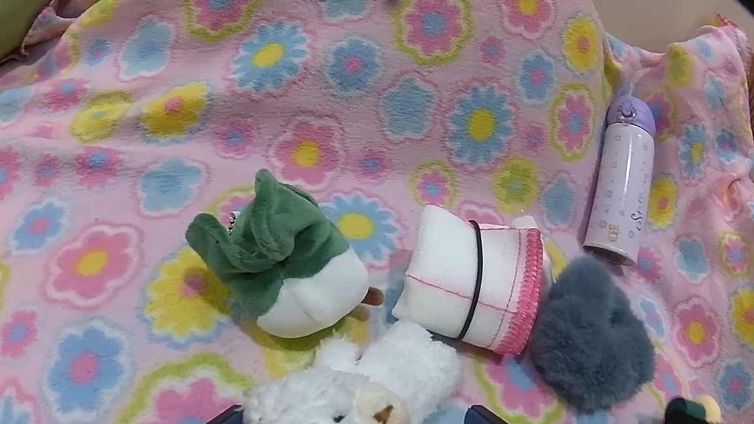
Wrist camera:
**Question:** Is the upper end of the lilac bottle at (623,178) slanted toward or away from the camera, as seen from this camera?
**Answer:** Away

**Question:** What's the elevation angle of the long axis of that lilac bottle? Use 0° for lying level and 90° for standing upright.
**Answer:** 47°

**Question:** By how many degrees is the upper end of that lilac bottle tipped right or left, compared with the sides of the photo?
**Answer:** 6° right

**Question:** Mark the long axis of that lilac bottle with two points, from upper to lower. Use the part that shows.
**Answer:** (627,95) and (610,260)

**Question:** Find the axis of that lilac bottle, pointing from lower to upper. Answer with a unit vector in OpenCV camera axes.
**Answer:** [0.26, -0.95, 0.16]

